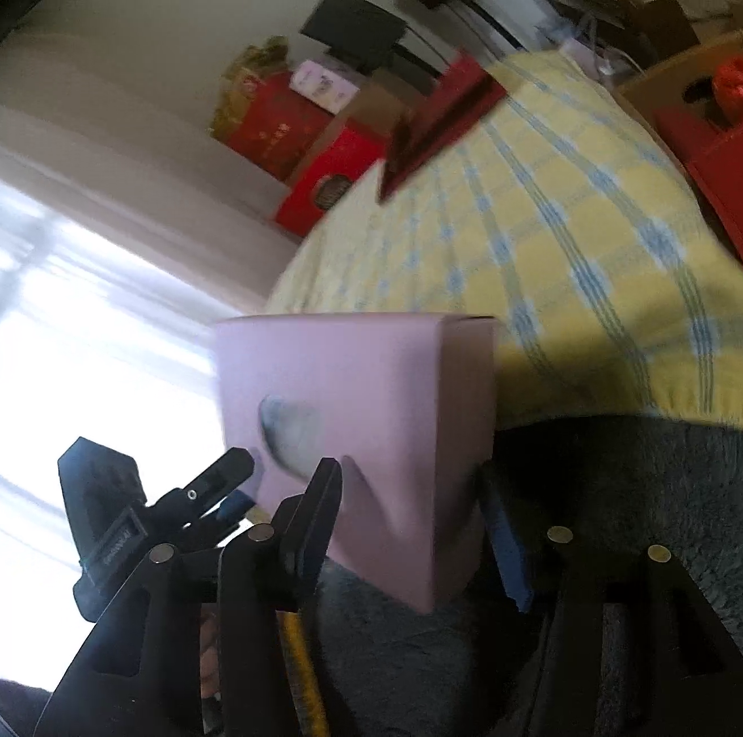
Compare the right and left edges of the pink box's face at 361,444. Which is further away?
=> The left edge
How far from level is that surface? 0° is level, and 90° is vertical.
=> 30°
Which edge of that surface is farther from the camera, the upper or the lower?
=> The lower edge
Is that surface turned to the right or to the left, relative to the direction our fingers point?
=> To the left
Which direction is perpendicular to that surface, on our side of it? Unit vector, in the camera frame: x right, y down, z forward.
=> [-0.71, 0.08, -0.70]
